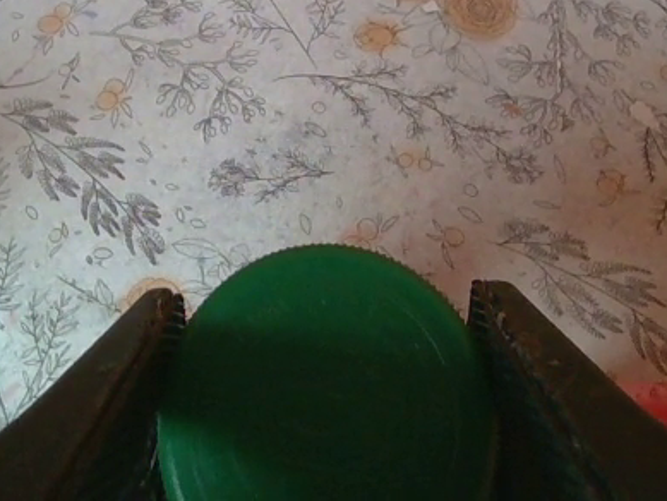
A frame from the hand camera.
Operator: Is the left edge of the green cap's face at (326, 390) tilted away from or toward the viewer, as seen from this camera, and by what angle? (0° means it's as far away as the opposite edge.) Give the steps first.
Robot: Normal (right, down, forward): [-0.07, -0.12, -0.99]
Result: 5 degrees away from the viewer
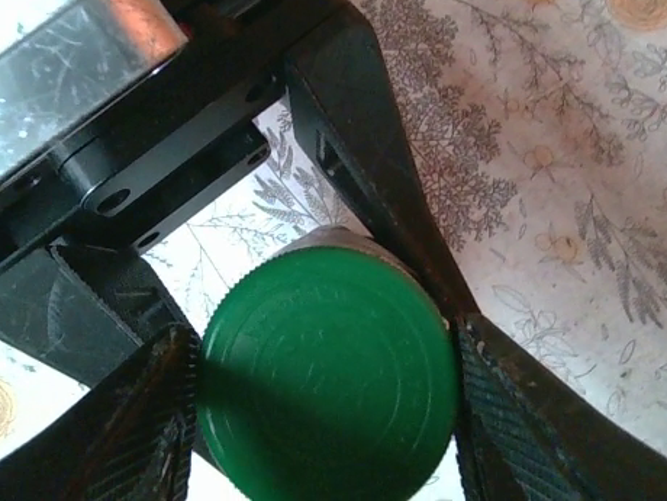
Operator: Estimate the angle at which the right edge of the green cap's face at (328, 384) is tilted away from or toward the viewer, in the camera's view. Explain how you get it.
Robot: Normal (right, down, forward): [-0.02, 0.04, -1.00]
Result: 2 degrees toward the viewer
